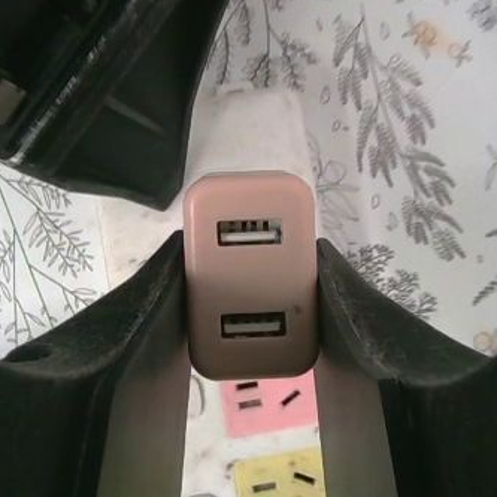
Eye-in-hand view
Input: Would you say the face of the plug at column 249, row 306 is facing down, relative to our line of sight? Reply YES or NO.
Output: YES
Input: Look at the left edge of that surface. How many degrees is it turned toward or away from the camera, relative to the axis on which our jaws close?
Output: 0°
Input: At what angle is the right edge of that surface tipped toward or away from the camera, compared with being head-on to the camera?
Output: toward by 1°
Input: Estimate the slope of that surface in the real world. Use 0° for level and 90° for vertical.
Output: 7°
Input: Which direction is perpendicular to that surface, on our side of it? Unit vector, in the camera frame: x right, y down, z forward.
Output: [-0.02, 0.19, -0.98]
